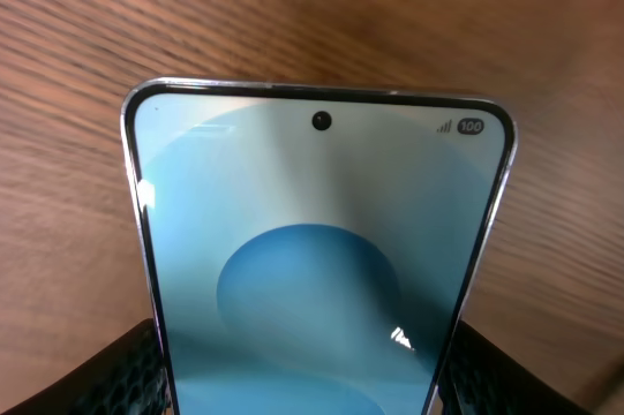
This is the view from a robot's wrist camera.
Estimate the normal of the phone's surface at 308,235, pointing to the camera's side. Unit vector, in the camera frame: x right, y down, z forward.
x=0.03, y=0.40, z=-0.92
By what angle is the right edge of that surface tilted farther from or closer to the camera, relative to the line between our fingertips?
1 deg farther
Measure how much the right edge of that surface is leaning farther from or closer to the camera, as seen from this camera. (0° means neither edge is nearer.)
2 deg farther
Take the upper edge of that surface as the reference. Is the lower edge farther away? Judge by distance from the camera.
yes
